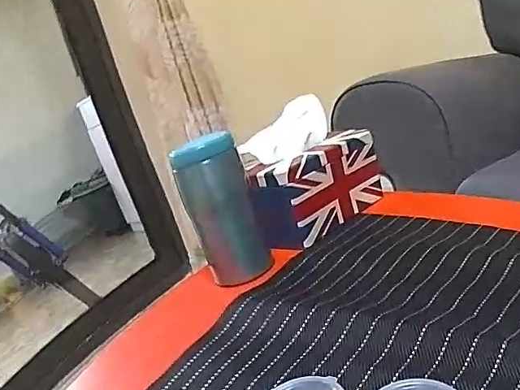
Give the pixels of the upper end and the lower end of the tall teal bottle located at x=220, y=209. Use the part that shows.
x=197, y=138 and x=245, y=281
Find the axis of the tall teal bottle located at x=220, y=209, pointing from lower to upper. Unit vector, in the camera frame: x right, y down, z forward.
(-0.27, -0.92, -0.27)
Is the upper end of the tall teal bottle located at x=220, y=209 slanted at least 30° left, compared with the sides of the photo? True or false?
False.
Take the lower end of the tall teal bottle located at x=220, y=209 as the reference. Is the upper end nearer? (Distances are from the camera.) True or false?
True.
